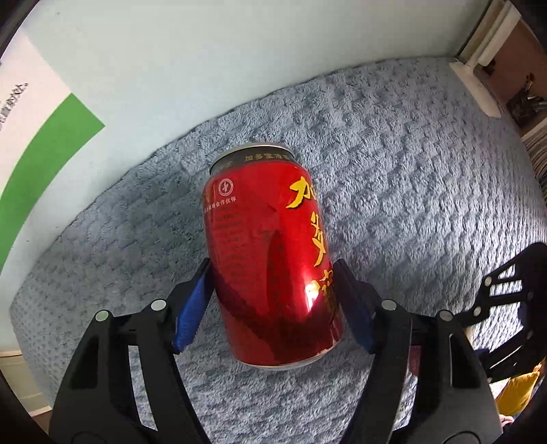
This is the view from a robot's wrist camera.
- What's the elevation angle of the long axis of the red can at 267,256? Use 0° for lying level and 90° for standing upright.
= 2 degrees
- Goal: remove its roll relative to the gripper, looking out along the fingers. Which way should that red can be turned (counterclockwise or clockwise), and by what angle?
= turn it CW by 14 degrees
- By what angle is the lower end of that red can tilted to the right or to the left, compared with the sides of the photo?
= right by 12 degrees
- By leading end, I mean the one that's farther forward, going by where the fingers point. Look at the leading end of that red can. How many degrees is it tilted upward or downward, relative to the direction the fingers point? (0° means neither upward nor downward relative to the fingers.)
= up by 63 degrees
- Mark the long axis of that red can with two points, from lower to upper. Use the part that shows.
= 292,365 and 245,146
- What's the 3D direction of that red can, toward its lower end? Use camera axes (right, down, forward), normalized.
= [0.21, 0.96, -0.16]
